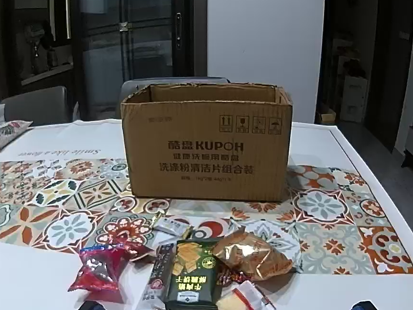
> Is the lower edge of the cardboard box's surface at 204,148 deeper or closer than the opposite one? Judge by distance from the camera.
Deeper.
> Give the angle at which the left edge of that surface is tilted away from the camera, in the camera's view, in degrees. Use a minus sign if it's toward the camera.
7
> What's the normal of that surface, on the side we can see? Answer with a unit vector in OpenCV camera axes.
[-0.11, 0.42, -0.90]
